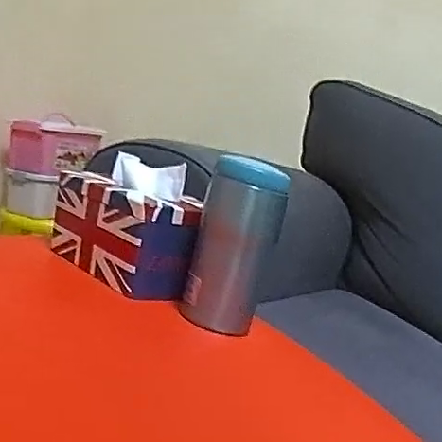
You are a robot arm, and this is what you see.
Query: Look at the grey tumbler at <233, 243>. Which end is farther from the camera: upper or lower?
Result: The lower end.
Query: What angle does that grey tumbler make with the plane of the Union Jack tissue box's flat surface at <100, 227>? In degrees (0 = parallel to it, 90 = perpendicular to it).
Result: 0 degrees.
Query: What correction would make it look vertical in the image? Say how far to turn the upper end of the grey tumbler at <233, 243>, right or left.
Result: Turn it 14 degrees left.
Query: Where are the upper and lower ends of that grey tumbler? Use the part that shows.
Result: <252, 158> and <211, 329>
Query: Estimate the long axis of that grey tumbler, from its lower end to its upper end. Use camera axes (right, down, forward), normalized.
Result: x=0.24, y=-0.96, z=-0.15
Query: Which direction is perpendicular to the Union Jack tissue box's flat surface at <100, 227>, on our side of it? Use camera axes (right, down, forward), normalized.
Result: x=-0.72, y=-0.08, z=-0.69
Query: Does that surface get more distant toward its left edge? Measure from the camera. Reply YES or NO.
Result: YES
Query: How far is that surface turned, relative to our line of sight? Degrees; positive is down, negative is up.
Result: -1
